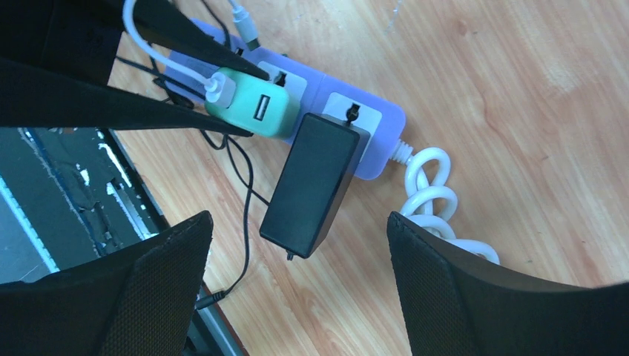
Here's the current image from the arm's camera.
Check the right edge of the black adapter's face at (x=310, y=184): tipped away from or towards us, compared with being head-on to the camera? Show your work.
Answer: Normal (right, down, forward): (-0.23, 0.10, -0.97)
Result: towards us
